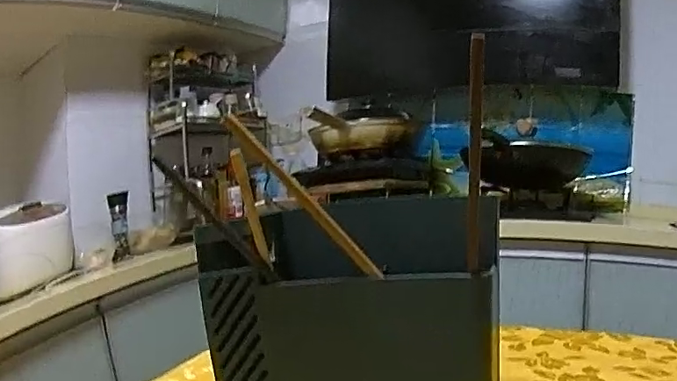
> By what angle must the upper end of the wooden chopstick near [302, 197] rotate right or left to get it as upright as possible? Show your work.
Ends: upper [225, 117]; lower [380, 280]
Axis, lower to upper (right, down, forward): x=-0.67, y=-0.74, z=0.01
Up: x=-0.07, y=-1.00, z=0.02
Result: Turn it 38 degrees right
